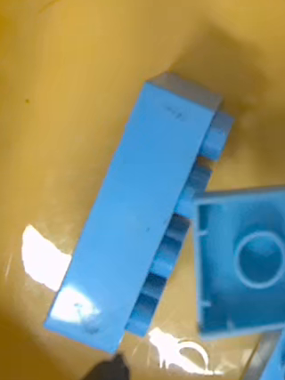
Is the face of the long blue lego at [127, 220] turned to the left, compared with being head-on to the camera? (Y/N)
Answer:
Y
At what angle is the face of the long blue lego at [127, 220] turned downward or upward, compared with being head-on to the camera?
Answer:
16 degrees downward
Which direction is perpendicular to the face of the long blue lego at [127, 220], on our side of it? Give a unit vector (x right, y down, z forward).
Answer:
(-0.22, 0.23, -0.95)
